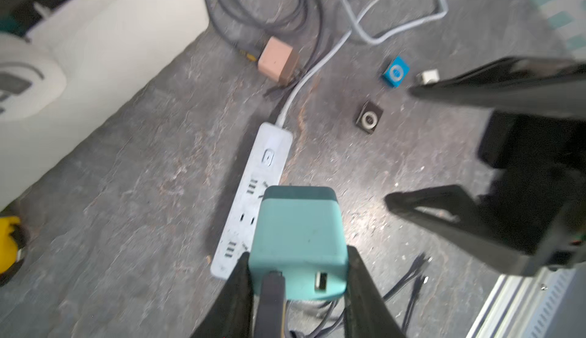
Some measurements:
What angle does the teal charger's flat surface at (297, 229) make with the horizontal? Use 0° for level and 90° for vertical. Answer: 58 degrees
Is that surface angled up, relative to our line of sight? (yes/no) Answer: Yes
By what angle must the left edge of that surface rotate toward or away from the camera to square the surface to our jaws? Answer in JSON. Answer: {"turn": "toward", "degrees": 1}
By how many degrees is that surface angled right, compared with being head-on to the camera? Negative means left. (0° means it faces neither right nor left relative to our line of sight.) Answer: -1
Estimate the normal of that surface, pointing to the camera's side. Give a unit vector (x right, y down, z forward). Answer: x=-0.02, y=-0.83, z=-0.55
